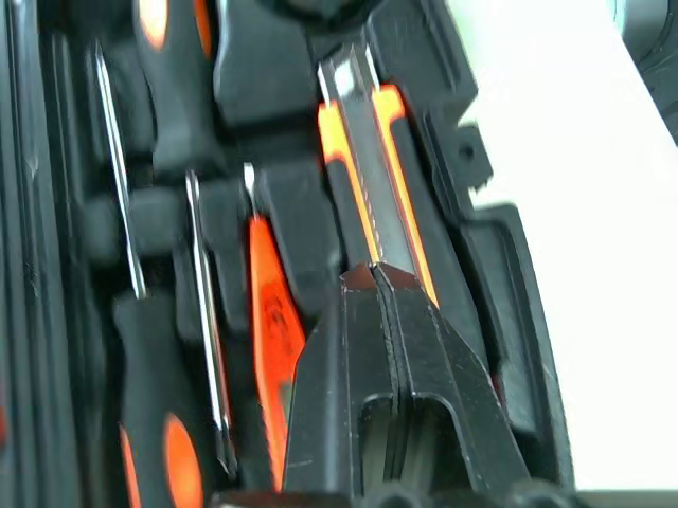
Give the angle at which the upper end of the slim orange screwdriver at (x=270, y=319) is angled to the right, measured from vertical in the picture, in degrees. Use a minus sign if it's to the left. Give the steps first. Ends: upper (x=259, y=164); lower (x=282, y=489)
Result: -4
